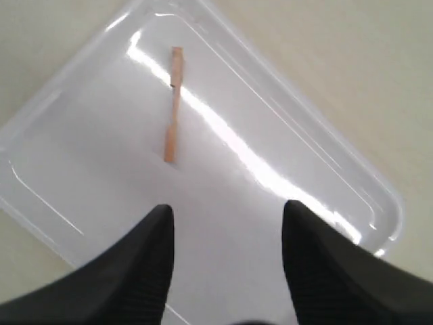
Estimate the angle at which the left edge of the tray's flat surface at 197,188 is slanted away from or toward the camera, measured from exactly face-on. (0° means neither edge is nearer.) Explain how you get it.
Normal (right, down, forward): [0.11, 0.11, -0.99]
Result: 4 deg toward the camera

